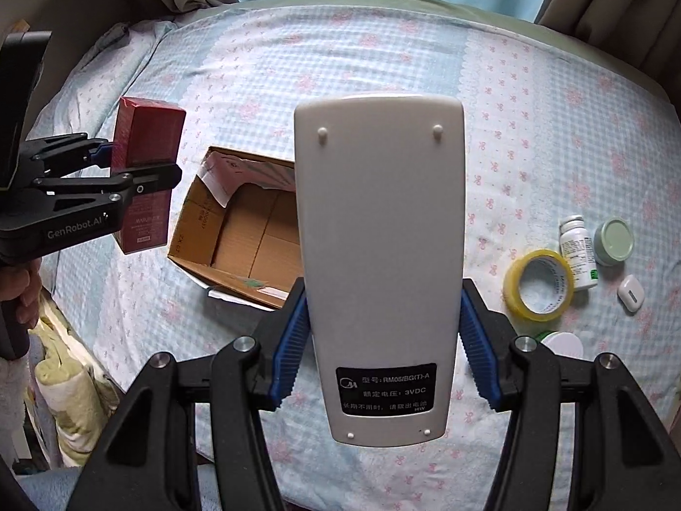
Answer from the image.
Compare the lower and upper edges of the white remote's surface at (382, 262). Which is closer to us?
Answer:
upper
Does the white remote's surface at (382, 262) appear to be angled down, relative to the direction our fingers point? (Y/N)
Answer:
N
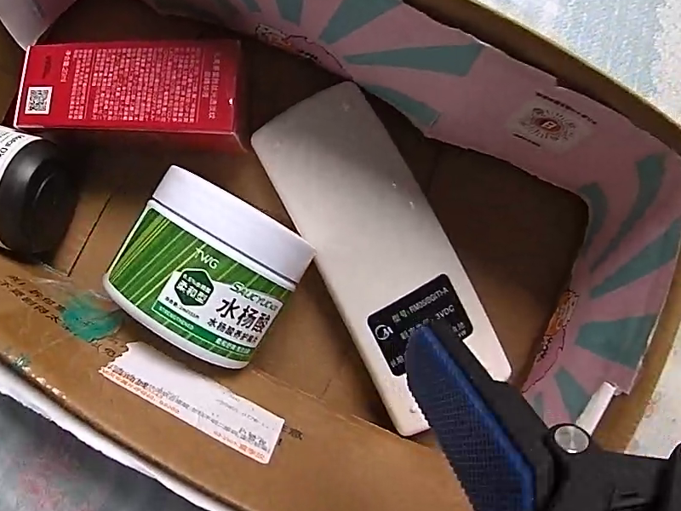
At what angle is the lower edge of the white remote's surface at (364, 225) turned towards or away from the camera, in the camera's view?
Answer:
7° towards
